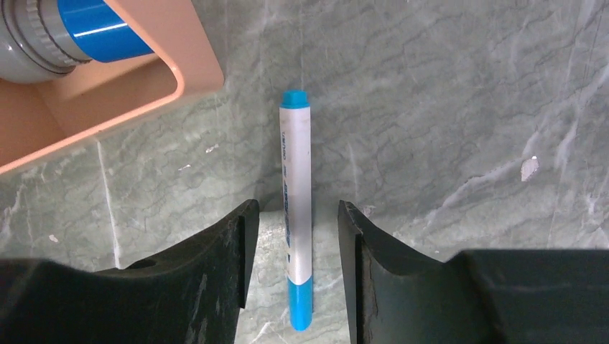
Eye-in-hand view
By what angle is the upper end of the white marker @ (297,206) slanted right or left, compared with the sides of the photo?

2 degrees left

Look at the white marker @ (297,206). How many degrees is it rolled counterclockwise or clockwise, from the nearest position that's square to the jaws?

1 degree counterclockwise

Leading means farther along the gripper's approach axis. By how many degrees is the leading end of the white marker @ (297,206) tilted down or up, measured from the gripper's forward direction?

57 degrees up

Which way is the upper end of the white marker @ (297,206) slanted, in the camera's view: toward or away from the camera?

Toward

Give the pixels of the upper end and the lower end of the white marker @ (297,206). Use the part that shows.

(294,90) and (301,330)

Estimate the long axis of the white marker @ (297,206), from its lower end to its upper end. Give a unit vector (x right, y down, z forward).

(-0.02, -0.95, -0.30)

